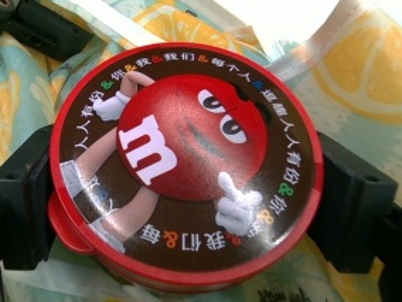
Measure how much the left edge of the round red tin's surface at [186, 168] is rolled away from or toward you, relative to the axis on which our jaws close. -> Away by 2°.
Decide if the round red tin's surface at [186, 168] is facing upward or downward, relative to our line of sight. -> Up.
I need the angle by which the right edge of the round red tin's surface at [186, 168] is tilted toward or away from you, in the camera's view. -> Away by 5°.
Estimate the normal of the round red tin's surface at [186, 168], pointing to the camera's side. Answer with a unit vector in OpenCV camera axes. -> (0.13, -0.42, -0.90)
